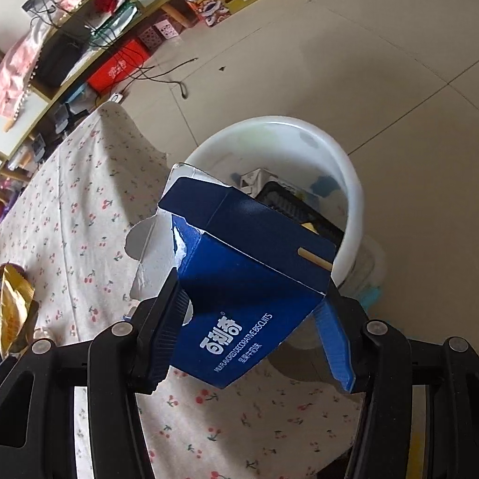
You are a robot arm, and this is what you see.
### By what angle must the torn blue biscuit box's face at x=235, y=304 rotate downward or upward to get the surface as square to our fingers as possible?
Turn it upward by 8°

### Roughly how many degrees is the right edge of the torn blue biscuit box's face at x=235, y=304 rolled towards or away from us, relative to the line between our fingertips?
Towards us by 9°

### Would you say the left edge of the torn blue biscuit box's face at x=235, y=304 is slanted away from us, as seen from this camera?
Yes

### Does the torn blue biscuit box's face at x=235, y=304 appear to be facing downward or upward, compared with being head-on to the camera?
Downward

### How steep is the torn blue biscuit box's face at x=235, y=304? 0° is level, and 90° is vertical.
47°

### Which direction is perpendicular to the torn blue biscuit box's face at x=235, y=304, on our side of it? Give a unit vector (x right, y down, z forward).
(-0.18, 0.51, -0.84)

